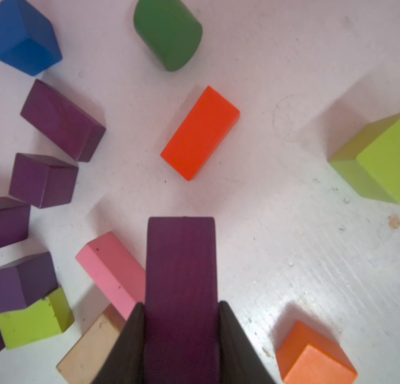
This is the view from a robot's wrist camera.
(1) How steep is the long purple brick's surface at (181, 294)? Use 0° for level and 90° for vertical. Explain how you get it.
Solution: Normal (right, down, forward): [0.08, -0.26, -0.96]
Up: [-0.14, 0.09, -0.99]
Result: 23°.
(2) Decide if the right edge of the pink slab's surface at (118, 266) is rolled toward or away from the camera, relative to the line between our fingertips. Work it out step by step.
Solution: Normal (right, down, forward): [0.69, -0.68, -0.24]
Line between the fingertips: [1.00, 0.01, 0.08]
Result: Away from the camera.
